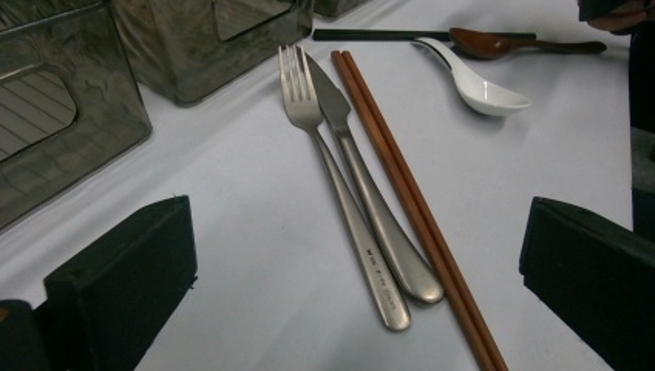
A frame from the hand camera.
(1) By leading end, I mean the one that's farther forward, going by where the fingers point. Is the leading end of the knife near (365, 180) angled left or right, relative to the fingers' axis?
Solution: Left.
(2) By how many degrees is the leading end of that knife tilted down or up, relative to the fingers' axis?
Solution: Up by 34°.
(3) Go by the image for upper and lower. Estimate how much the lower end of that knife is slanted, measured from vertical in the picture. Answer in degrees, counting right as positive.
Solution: 24
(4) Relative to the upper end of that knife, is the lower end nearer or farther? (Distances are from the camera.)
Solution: Nearer.
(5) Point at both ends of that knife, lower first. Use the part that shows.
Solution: (421, 308) and (309, 55)
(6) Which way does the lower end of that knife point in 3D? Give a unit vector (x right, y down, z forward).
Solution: x=0.26, y=0.75, z=-0.60
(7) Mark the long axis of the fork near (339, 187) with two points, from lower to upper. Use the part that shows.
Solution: (402, 329) and (277, 48)
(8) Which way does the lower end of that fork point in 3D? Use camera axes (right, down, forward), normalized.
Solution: x=0.31, y=0.75, z=-0.58
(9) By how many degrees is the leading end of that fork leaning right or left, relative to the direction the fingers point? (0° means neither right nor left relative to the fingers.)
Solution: Left by 22°.
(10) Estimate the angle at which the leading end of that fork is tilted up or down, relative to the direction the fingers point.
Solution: Up by 35°.
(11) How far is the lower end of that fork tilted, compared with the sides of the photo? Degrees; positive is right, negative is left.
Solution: 24
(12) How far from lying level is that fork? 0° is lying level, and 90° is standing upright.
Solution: 0°.
